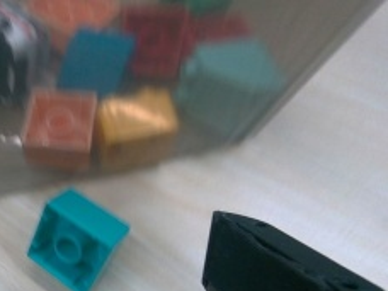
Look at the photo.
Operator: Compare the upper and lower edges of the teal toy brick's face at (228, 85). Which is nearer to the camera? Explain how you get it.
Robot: Normal (right, down, forward): x=0.39, y=0.84, z=-0.38
Result: Upper.
